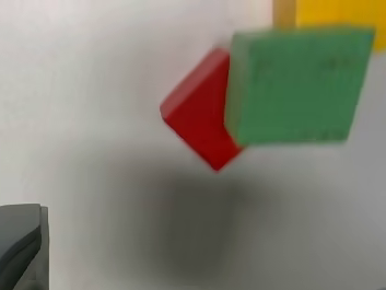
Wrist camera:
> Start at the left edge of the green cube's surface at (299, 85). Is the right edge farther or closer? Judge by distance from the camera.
farther
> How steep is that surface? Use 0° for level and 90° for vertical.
4°
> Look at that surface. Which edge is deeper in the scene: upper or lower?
lower
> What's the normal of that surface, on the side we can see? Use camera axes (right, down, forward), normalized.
x=0.07, y=0.25, z=-0.97
